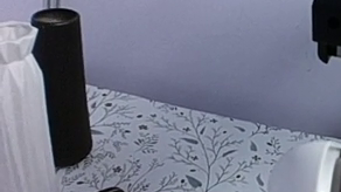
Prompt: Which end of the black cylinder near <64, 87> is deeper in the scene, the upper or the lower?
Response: lower

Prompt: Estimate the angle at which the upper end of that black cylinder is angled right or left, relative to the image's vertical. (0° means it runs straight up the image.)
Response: 5° left

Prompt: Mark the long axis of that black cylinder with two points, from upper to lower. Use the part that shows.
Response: <61, 8> and <75, 165>

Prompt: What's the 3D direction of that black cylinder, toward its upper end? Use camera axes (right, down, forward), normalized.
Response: x=0.01, y=-0.90, z=-0.43

